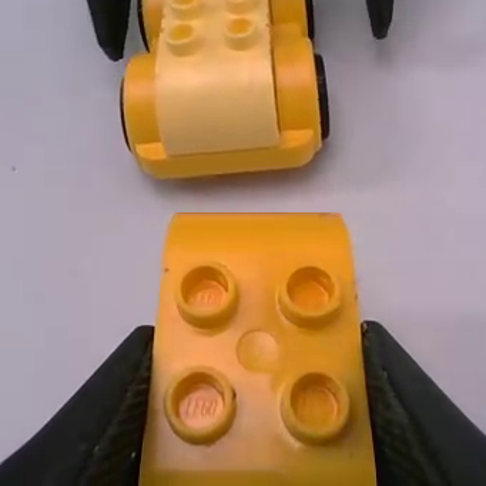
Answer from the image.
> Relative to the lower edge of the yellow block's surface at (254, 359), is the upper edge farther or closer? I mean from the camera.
farther
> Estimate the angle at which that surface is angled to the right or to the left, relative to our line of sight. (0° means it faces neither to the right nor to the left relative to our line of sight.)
to the left by 2 deg
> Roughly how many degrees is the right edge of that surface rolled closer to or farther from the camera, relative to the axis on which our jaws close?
closer to the camera by 1 deg
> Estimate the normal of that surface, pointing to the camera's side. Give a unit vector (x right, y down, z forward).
[-0.05, -0.43, -0.90]
